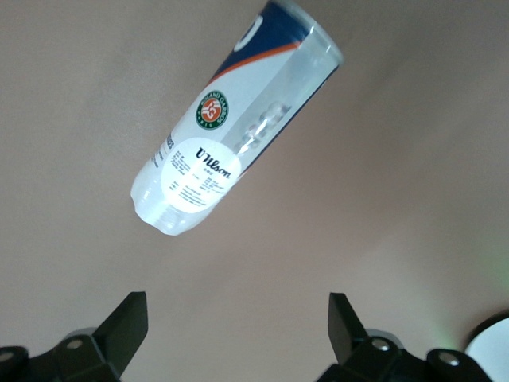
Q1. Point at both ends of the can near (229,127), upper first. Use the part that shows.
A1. (316,21) and (150,225)

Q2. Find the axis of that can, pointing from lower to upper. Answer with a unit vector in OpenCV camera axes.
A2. [0.64, -0.70, -0.30]

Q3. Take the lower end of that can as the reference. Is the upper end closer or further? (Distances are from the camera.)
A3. closer

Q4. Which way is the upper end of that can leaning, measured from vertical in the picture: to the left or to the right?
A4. right

